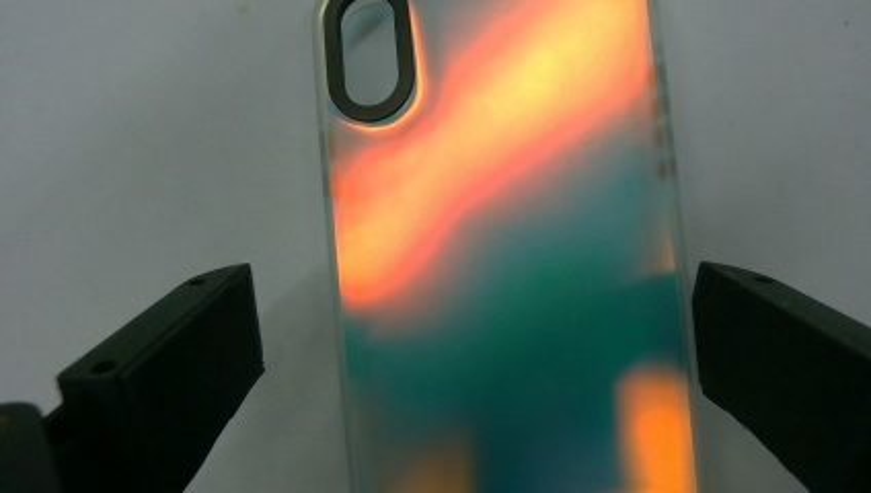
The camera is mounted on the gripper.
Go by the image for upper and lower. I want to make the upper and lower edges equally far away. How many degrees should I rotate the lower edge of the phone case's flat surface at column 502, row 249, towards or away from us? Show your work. Normal (right, down, forward): x=-0.11, y=-0.03, z=-0.99
Result: Turn it 1 degree away from us
